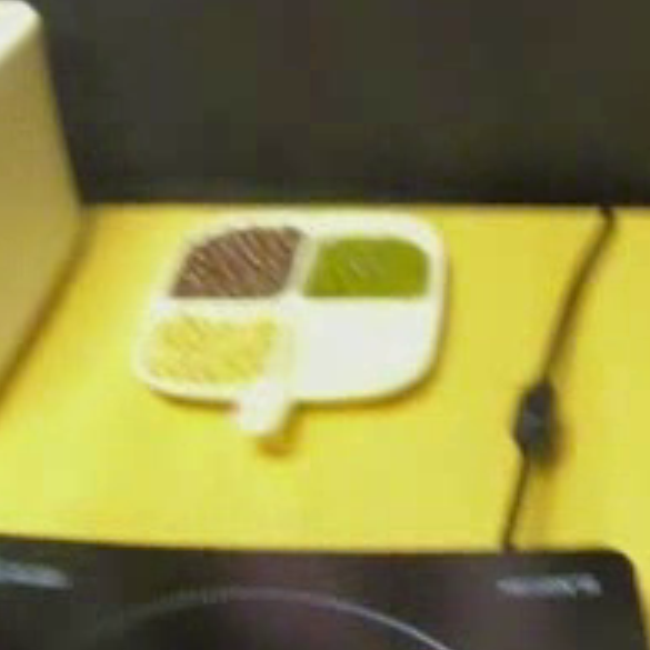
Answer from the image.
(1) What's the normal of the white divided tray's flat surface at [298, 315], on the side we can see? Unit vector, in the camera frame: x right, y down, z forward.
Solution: (-0.12, -0.76, -0.64)
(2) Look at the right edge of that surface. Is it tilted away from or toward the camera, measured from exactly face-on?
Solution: Toward.
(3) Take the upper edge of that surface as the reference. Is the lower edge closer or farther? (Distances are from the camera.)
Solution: Closer.
